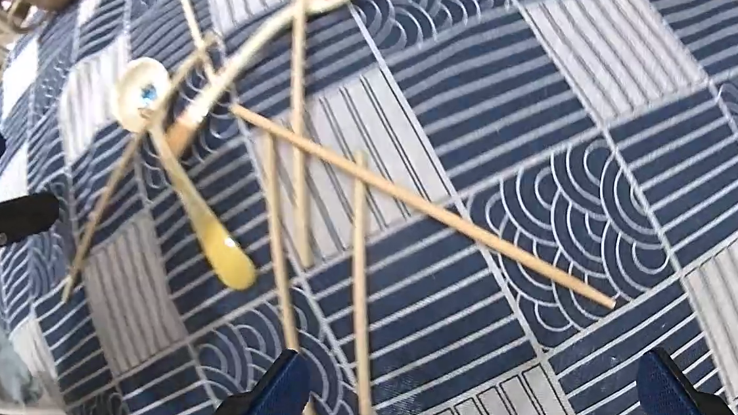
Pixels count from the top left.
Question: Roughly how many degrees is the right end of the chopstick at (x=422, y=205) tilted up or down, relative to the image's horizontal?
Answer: 27° down

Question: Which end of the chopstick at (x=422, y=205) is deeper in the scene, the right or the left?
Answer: left

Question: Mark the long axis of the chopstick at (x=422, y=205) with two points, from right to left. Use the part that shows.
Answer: (x=614, y=306) and (x=231, y=106)

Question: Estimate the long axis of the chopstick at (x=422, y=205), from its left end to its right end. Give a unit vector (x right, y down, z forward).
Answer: x=0.85, y=0.45, z=-0.29

